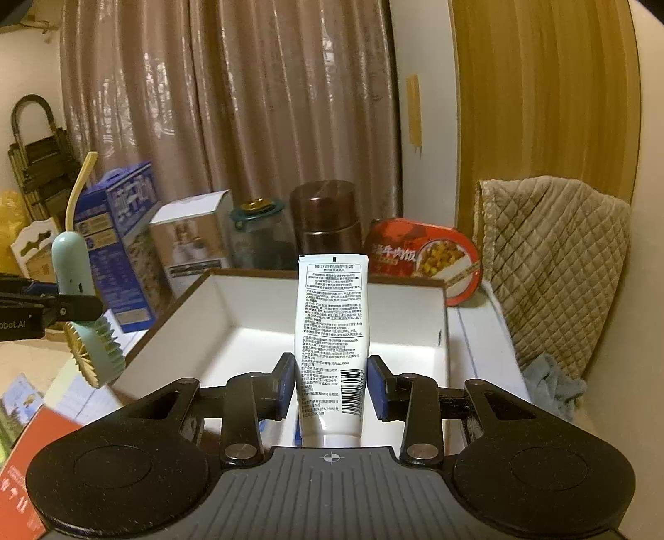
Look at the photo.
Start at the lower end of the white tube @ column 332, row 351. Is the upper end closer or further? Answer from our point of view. Further.
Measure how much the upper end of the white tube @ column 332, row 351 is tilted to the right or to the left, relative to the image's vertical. Left by 2°.
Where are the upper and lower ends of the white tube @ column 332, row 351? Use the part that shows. column 328, row 254 and column 335, row 447
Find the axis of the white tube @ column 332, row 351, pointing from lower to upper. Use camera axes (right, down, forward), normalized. [-0.03, -0.84, 0.55]
